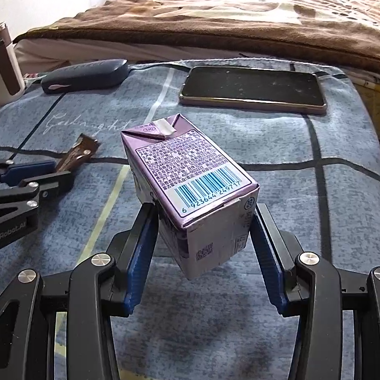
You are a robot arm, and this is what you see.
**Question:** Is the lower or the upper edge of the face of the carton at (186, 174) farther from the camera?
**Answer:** Upper.

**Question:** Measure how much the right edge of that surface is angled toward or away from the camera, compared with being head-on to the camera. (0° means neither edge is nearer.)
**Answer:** Toward by 8 degrees.

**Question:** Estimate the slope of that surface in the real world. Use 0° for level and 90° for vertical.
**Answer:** 5 degrees.

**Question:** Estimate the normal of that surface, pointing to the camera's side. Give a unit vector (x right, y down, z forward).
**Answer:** x=-0.09, y=-0.66, z=-0.75

